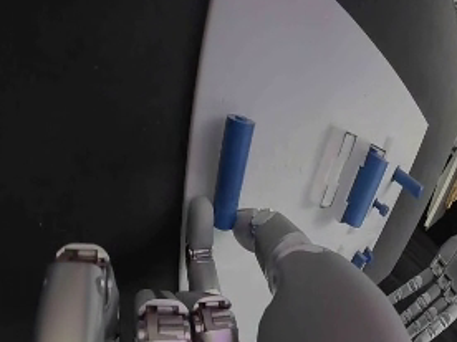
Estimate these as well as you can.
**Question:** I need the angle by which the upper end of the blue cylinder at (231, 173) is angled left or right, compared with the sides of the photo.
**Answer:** Right by 10 degrees.

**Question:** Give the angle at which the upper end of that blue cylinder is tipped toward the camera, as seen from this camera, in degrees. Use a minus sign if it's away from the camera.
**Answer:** 23

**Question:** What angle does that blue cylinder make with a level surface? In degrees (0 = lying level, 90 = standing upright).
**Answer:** 2 degrees.

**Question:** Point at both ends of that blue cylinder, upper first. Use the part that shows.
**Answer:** (241, 116) and (221, 229)

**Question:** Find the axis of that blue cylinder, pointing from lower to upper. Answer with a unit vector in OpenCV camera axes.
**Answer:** [0.19, -0.91, -0.36]

